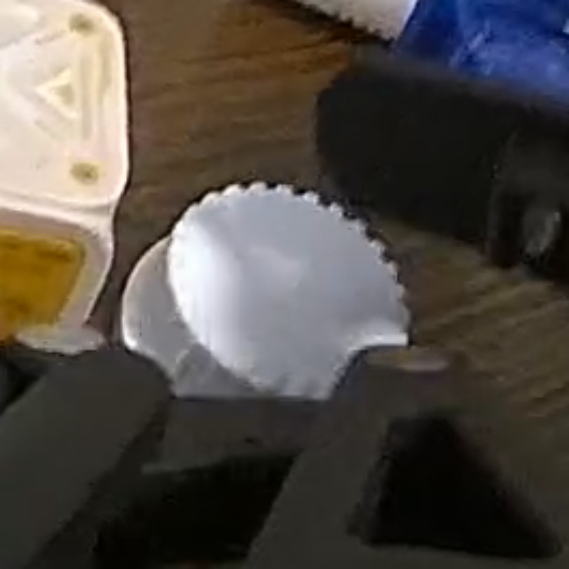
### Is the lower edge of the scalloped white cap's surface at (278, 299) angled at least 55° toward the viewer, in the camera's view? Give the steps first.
Normal (right, down, forward): (0.38, -0.62, -0.68)
Result: No

